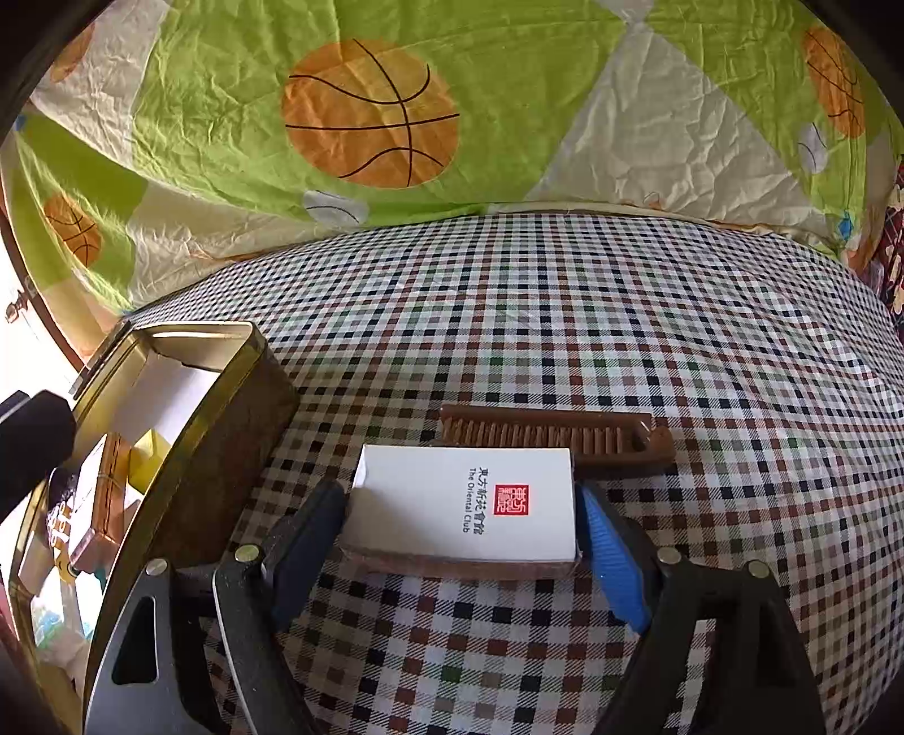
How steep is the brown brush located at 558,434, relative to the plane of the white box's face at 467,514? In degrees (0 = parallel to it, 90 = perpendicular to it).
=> 3 degrees
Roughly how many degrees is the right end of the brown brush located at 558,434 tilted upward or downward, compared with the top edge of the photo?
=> 7 degrees down
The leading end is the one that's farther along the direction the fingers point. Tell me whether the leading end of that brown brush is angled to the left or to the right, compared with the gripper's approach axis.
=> left
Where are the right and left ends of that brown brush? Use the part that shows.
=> 676,447 and 438,419
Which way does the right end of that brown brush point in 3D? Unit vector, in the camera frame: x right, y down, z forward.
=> [0.95, 0.09, -0.31]
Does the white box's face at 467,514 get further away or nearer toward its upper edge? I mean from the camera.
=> further away
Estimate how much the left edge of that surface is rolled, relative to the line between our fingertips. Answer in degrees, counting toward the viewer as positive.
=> -6
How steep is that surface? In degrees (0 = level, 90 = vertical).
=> 2 degrees
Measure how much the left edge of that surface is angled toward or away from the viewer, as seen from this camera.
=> 5 degrees away
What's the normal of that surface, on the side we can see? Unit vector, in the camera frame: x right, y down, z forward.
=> [-0.12, -0.69, -0.71]
